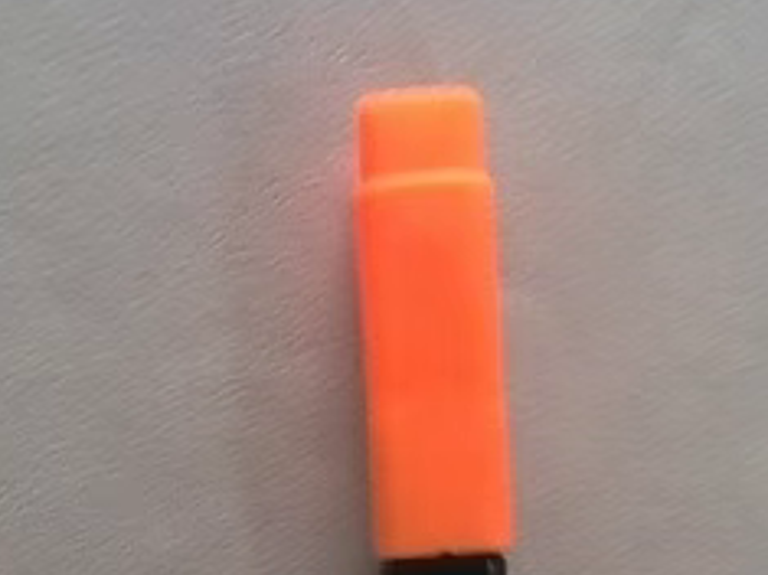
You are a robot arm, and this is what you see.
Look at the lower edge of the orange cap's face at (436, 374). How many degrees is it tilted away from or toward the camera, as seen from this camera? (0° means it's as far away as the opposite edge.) toward by 16 degrees
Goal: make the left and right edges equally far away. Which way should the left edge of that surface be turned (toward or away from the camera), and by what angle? turn it away from the camera by 5 degrees
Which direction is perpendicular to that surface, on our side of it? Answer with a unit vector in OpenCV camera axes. x=0.04, y=-0.34, z=-0.94
